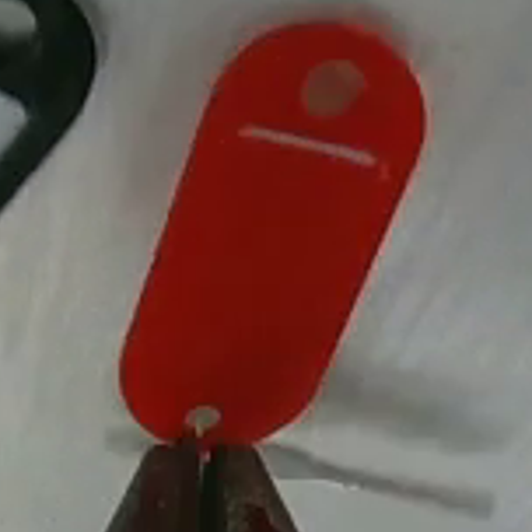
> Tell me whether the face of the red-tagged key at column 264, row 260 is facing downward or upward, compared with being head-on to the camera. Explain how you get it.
Normal (right, down, forward): [0.05, 0.61, -0.79]
Result: Down
